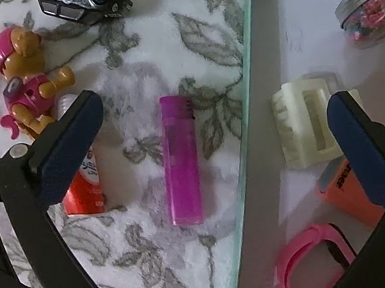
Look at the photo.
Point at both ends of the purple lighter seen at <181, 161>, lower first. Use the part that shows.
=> <188, 225> and <175, 96>
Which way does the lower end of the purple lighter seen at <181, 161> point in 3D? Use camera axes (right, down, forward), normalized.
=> [0.10, 0.99, -0.07]
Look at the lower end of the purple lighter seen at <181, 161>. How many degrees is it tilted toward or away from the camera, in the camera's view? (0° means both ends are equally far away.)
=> 0 deg
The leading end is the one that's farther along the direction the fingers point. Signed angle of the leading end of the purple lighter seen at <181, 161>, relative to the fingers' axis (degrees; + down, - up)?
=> -44
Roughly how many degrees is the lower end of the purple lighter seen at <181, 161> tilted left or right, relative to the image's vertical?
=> right by 6 deg
